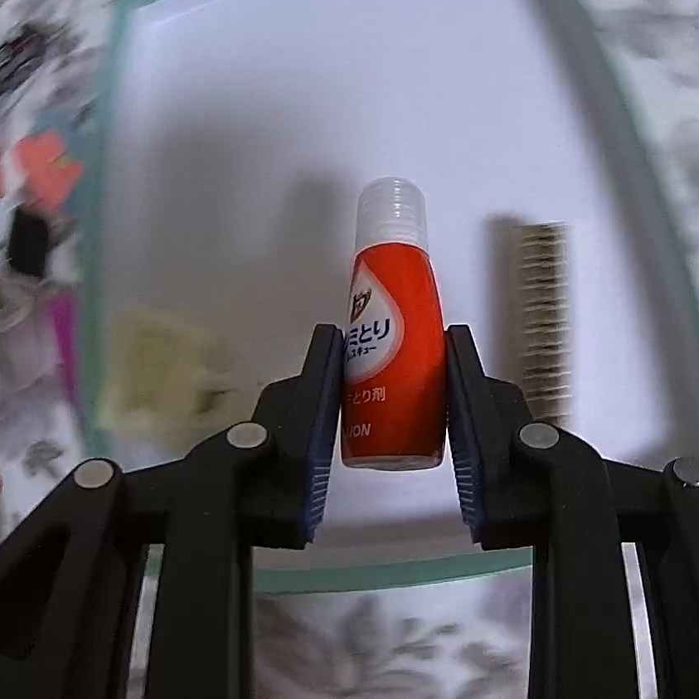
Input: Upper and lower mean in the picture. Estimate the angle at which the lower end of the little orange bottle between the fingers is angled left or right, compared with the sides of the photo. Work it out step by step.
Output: Ends: lower <396, 472>; upper <388, 177>
Result: 2° right
